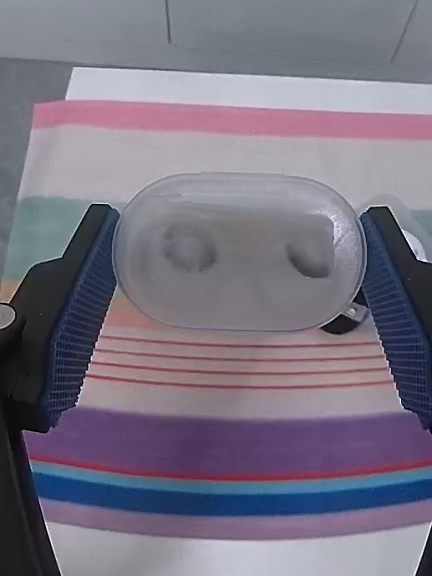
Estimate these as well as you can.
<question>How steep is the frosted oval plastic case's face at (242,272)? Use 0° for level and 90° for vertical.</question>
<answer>35°.</answer>
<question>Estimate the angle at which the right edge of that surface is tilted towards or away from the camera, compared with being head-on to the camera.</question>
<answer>0°.</answer>
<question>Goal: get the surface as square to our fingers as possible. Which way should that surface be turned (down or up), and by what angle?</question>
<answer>Turn it down by 17°.</answer>
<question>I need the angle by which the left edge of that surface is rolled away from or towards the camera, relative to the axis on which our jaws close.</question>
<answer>Away from the camera by 2°.</answer>
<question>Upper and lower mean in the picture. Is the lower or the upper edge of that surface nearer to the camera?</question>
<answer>The upper edge.</answer>
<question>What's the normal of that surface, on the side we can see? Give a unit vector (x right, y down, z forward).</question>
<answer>[-0.05, 0.35, -0.93]</answer>
